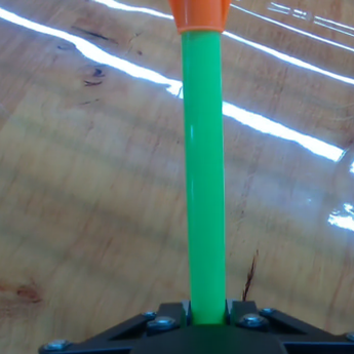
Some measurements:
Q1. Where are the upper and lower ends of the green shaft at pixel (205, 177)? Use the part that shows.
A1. (201, 31) and (209, 324)

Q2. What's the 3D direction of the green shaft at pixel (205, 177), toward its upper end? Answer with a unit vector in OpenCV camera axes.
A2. (-0.03, -1.00, -0.07)

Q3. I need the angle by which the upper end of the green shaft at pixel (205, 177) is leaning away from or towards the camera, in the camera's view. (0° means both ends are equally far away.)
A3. Towards by 5 deg.

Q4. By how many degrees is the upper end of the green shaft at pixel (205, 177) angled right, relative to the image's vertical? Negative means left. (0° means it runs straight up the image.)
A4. -2

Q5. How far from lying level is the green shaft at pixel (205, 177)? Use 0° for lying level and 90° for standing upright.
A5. 28 deg.

